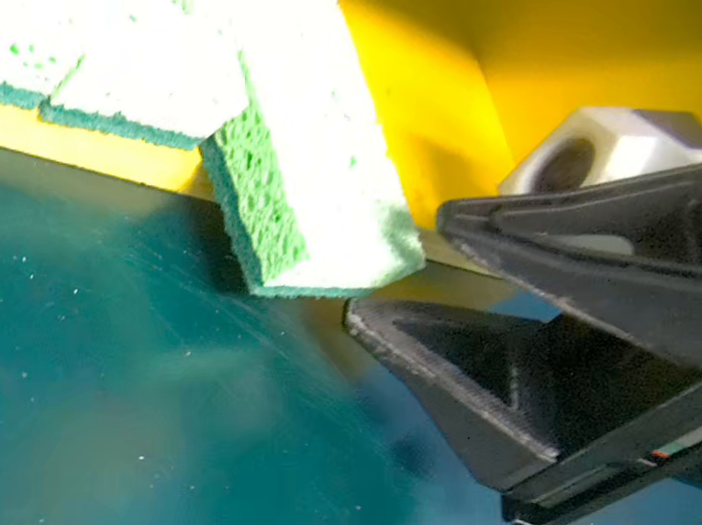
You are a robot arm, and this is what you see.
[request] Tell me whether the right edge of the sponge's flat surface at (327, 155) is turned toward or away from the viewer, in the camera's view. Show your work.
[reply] Normal (right, down, forward): [0.83, -0.36, -0.42]
Result: Away.
